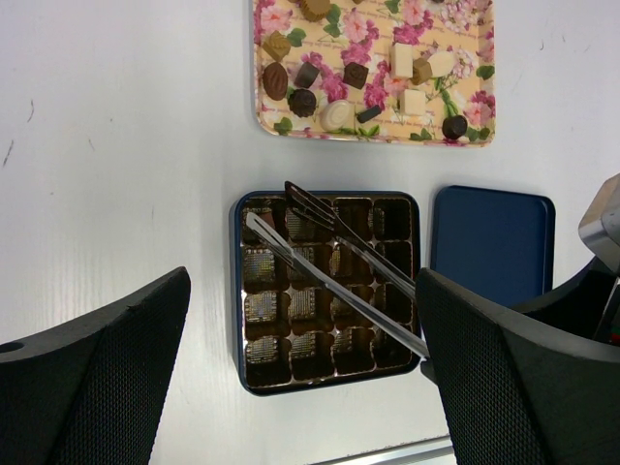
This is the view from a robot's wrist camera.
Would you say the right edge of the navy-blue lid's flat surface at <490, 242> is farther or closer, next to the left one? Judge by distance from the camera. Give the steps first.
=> Normal (right, down, forward): (0.31, 0.00, -0.95)
Result: farther
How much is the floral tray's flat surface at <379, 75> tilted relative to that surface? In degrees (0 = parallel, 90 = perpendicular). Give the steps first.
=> Normal (right, down, forward): (0.30, -0.01, -0.95)
Other normal: (0.31, 0.00, -0.95)
Result: 0 degrees
